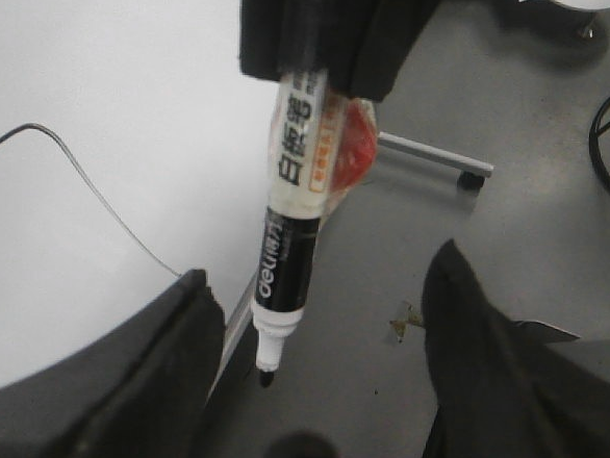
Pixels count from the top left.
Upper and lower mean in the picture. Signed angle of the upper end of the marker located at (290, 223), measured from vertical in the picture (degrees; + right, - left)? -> 9
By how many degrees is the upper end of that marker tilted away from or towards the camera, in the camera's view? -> 28° towards the camera
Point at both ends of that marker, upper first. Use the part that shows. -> (313, 69) and (265, 386)
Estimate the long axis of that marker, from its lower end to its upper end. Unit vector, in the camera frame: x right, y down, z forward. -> x=0.14, y=-0.89, z=-0.43
